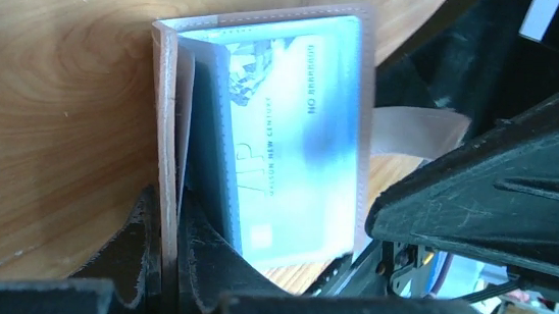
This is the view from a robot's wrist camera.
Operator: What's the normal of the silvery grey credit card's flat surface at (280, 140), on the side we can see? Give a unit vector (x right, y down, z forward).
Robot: (0.39, 0.27, -0.88)
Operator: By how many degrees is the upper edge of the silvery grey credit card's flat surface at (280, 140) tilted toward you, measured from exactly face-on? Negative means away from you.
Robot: 15
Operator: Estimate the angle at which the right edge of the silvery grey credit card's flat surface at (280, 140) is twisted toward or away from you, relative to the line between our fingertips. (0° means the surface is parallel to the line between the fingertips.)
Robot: Away by 10 degrees
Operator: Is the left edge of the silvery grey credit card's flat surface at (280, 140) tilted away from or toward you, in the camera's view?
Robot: Toward
